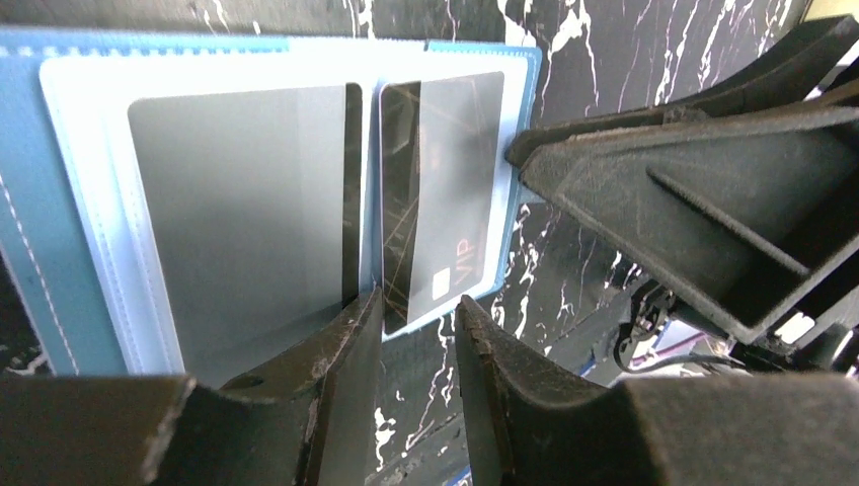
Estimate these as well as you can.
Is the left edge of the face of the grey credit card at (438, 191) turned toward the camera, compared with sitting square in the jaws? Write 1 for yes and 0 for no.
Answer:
1
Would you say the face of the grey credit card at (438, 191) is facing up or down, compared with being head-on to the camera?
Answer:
down
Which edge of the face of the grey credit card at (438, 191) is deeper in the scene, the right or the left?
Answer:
the right edge
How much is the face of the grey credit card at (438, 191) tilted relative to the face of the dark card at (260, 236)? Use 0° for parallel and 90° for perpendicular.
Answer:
3°
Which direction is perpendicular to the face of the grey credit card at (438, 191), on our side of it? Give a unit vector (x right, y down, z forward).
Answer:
[0.70, 0.38, -0.61]
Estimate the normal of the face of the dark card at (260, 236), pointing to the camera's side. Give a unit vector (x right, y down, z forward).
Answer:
[0.67, 0.41, -0.62]
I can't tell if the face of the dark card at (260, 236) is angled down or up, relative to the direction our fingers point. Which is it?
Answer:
up
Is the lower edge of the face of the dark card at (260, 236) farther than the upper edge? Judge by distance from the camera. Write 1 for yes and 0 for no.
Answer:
1
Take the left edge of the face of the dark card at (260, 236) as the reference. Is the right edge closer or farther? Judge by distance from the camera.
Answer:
farther
